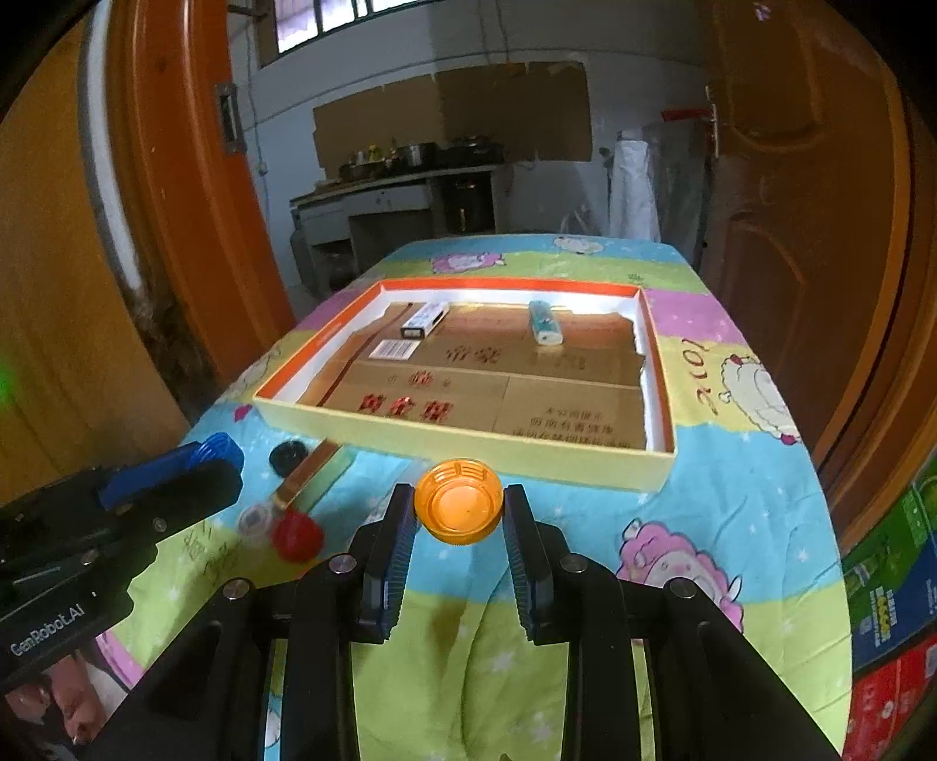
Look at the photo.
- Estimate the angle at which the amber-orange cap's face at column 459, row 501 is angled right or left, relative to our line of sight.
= 5 degrees left
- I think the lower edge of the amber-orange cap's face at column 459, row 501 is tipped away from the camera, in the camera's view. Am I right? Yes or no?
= no
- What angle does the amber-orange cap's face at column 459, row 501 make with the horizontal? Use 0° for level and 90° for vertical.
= 15 degrees
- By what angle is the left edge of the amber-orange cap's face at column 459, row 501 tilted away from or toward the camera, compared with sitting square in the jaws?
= 5 degrees away
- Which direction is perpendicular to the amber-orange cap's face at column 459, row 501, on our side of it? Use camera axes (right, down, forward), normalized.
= x=-0.06, y=-0.62, z=-0.78
